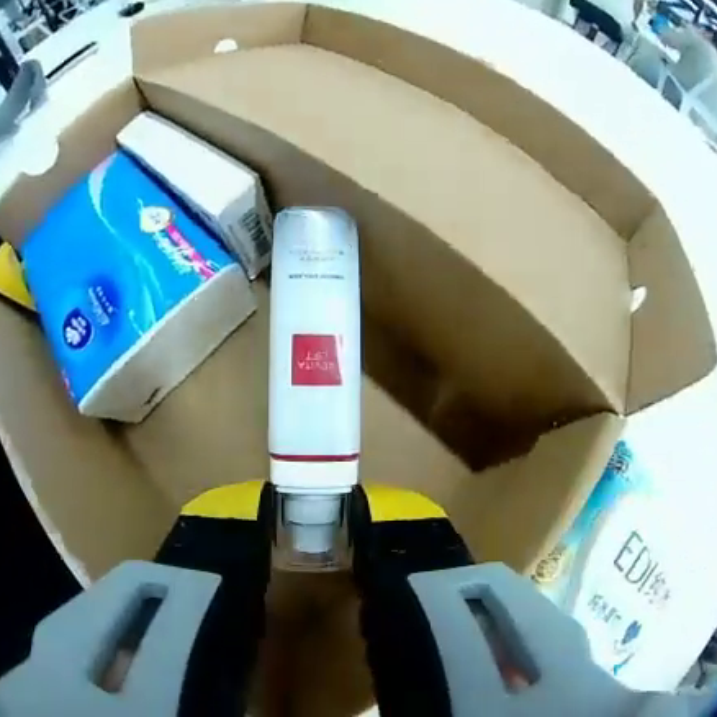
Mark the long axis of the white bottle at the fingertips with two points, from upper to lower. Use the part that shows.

(319, 208) and (308, 568)

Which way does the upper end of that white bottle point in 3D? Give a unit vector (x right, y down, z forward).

[0.02, -1.00, 0.04]

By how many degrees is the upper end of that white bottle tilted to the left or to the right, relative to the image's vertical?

2 degrees to the right.

